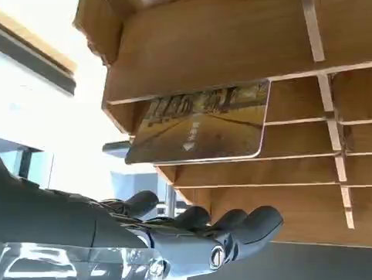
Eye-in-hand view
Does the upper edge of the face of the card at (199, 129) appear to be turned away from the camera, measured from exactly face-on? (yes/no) Yes.
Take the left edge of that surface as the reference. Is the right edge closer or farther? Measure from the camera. Closer.
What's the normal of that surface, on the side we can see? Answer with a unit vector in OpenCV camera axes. [-0.40, -0.66, -0.63]
